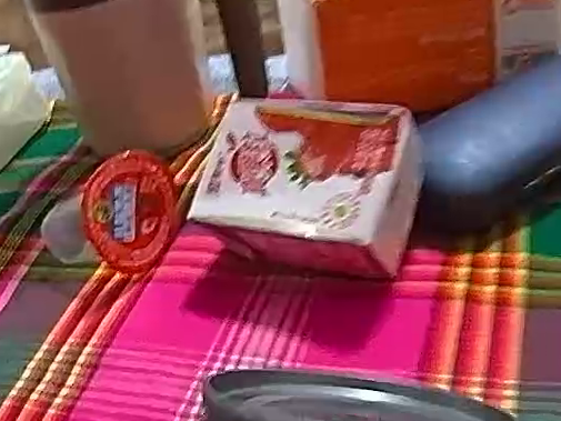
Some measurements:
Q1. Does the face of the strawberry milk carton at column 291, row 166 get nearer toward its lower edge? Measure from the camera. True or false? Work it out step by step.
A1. Normal (right, down, forward): [-0.33, -0.37, -0.87]
Result: true

